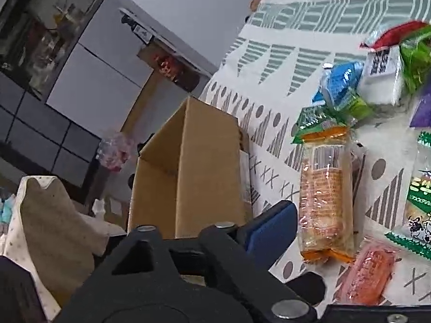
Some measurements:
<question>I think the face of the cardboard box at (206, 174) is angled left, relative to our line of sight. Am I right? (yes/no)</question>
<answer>No.</answer>
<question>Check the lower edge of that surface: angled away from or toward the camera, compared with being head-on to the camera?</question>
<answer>Toward.</answer>
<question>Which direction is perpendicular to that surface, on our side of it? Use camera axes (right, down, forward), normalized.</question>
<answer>x=0.46, y=-0.54, z=-0.71</answer>
